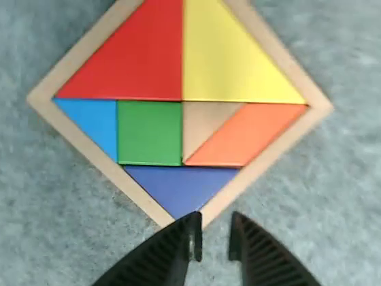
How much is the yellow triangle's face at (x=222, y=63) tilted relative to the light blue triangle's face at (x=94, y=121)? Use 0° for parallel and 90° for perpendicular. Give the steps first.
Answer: Normal (right, down, forward): [-0.02, 0.11, -0.99]
Other normal: [-0.07, 0.16, -0.99]
Result: 4°
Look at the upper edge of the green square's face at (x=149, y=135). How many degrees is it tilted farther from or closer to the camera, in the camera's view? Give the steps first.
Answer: Normal (right, down, forward): [-0.07, 0.14, -0.99]
Result: 7° closer
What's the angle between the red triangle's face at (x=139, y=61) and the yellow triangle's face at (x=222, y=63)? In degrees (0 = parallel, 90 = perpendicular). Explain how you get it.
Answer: Normal (right, down, forward): [-0.07, 0.11, -0.99]
Other normal: [-0.02, 0.11, -0.99]
Result: 3°
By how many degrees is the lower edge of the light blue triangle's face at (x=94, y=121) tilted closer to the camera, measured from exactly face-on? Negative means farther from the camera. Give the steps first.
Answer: Normal (right, down, forward): [-0.07, 0.16, -0.99]
Result: -6
